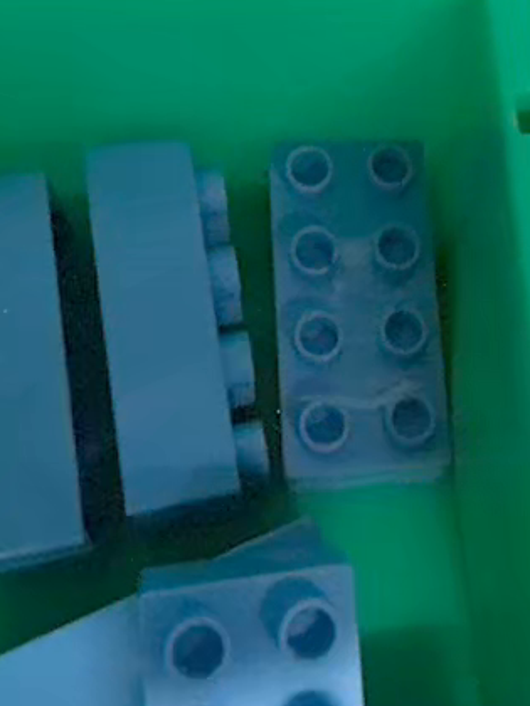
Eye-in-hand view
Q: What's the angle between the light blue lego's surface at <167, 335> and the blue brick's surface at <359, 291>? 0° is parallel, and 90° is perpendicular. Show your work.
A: Normal (right, down, forward): [-0.03, -0.26, -0.97]
Other normal: [-0.02, -0.22, -0.97]
Result: 2 deg.
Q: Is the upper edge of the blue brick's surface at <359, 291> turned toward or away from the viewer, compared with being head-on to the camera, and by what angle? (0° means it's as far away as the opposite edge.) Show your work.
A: Normal (right, down, forward): [-0.02, -0.22, -0.97]
Result: Away by 16 deg.
